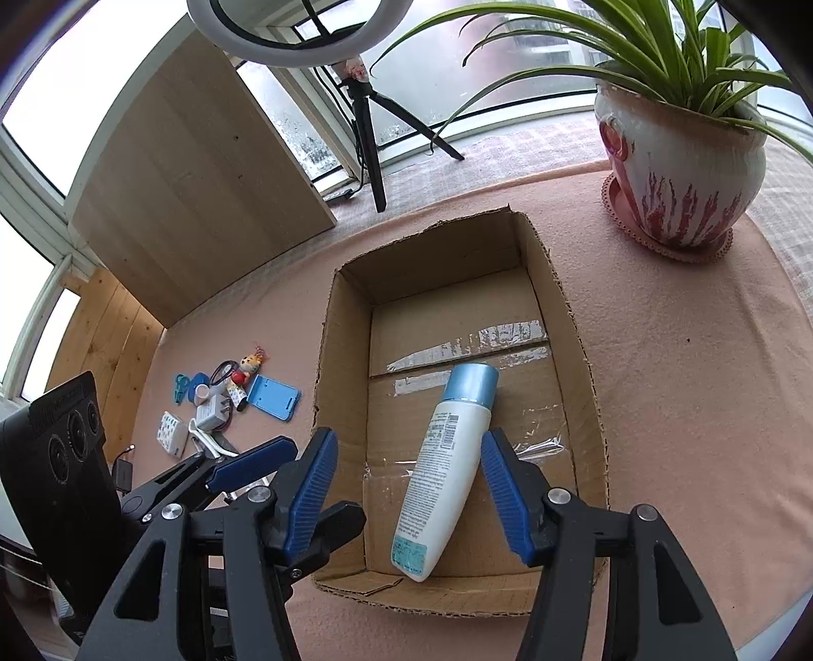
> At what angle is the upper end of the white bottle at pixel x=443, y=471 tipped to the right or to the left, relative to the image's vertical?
19 deg right
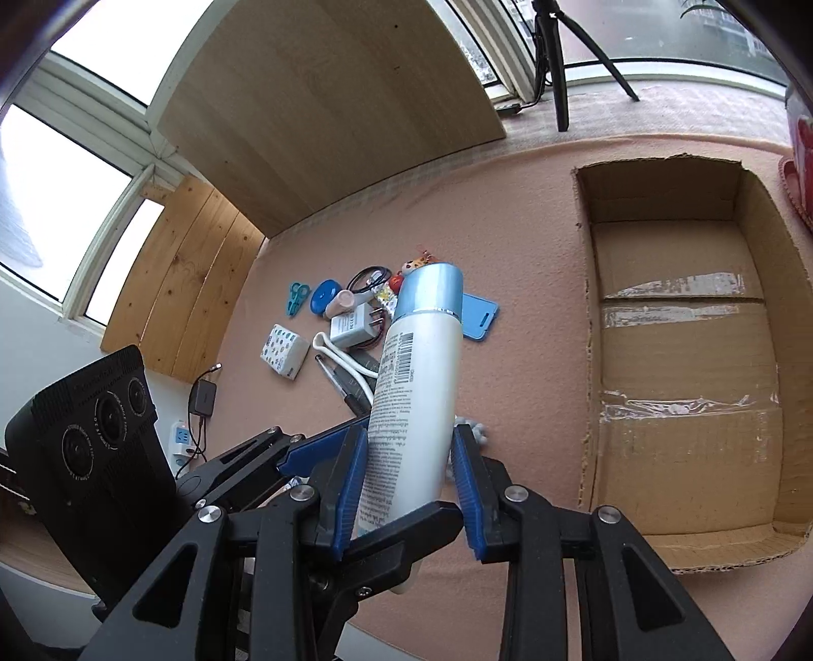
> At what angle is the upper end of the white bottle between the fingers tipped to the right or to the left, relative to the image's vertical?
10 deg right
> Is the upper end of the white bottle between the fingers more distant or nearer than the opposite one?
more distant
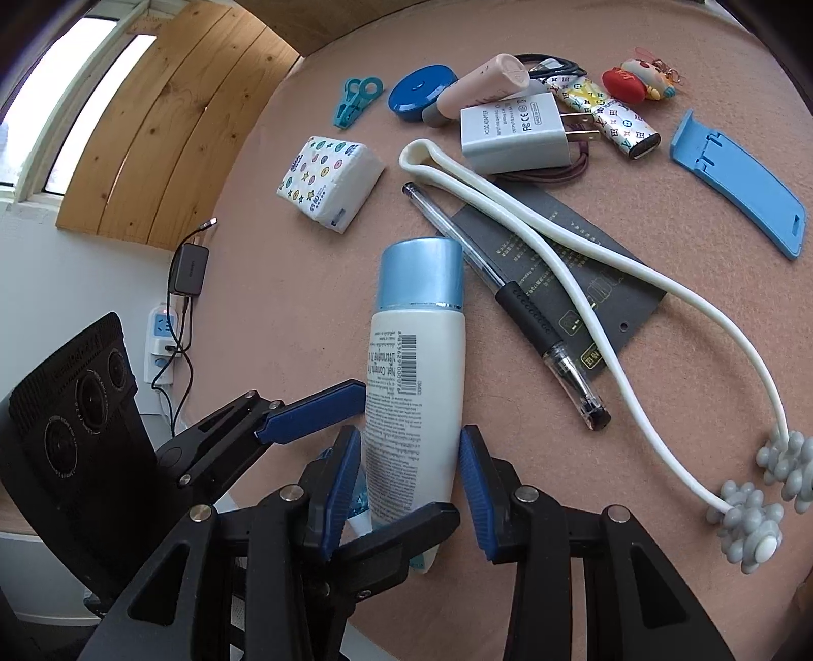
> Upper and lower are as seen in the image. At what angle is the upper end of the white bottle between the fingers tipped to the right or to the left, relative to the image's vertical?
2 deg right
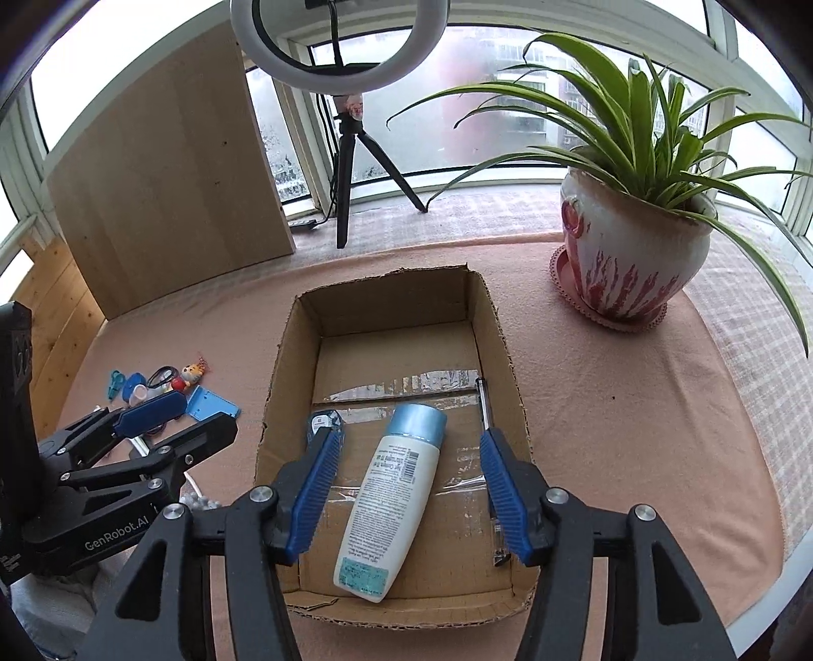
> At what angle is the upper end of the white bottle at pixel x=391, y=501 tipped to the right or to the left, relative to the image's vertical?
18 deg right
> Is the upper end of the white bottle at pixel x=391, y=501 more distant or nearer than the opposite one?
more distant
